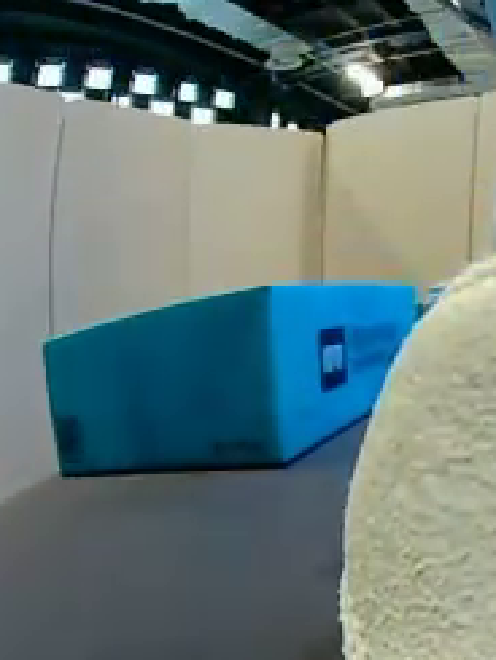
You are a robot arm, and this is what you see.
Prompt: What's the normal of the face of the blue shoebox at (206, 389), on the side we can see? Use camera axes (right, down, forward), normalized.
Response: x=-0.54, y=0.11, z=-0.84

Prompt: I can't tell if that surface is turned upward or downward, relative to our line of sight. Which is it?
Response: down

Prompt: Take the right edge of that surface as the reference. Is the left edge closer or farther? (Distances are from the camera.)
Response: farther

